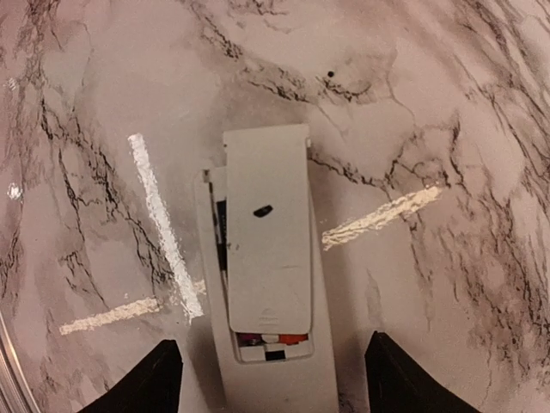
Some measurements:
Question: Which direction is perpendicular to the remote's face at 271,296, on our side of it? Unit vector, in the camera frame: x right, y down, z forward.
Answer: x=-0.07, y=-0.08, z=-0.99

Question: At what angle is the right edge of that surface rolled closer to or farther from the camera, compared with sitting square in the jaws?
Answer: 5° closer to the camera.

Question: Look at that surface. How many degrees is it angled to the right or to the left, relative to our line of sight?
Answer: 5° to the left.

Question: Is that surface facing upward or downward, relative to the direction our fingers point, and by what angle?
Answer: 31° upward.

